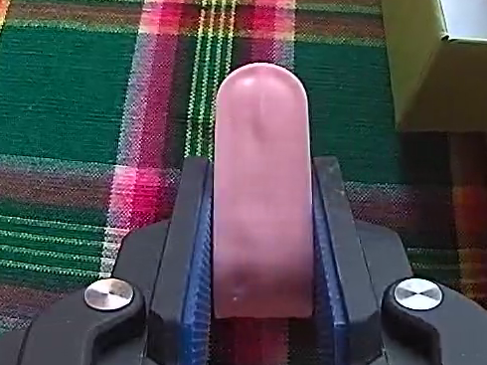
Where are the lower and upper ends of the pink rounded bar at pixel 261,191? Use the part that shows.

260,318 and 261,63

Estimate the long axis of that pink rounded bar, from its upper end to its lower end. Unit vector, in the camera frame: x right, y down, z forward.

x=-0.01, y=0.97, z=-0.23

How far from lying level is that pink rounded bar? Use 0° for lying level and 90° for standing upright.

8 degrees

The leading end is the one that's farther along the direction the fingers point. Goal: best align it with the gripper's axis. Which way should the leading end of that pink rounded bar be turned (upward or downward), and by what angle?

turn it 46 degrees downward

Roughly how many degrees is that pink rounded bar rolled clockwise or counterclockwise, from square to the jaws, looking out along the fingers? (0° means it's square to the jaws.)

0 degrees

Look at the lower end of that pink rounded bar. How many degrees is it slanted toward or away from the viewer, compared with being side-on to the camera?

13 degrees toward the viewer

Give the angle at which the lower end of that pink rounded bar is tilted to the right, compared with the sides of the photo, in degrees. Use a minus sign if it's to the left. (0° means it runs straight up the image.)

0

